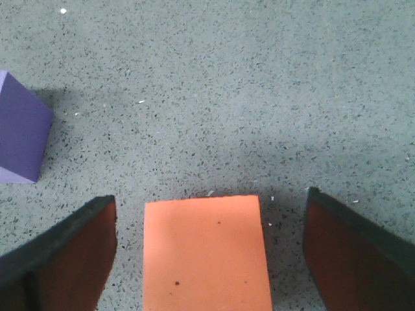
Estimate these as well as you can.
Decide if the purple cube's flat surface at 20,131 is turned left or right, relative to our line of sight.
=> Right.
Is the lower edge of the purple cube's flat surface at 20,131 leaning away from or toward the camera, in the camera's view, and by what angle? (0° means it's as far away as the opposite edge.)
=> Away by 2 degrees.
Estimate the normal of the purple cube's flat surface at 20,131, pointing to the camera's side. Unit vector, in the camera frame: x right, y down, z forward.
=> (1.00, 0.03, -0.05)
